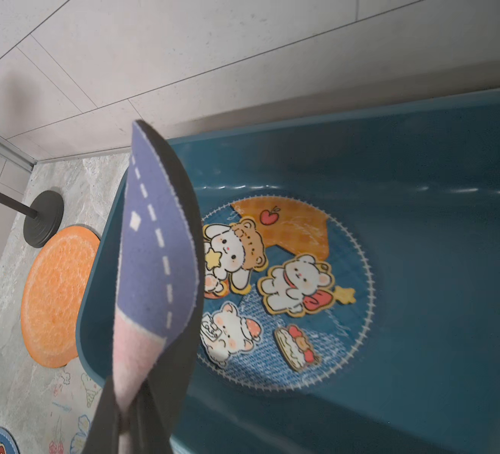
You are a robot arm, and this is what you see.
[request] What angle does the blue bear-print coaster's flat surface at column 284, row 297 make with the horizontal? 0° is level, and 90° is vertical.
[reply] 3°
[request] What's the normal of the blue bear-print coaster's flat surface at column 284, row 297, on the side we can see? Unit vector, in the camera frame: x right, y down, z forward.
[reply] [-0.21, -0.34, -0.92]
